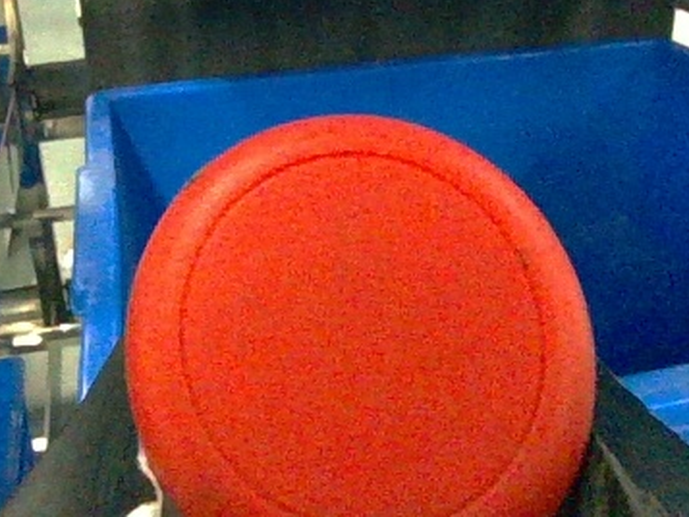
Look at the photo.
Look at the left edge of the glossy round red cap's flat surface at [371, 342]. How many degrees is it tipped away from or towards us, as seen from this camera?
12° towards
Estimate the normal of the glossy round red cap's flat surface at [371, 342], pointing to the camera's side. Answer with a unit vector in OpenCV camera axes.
[0.17, 0.01, -0.99]
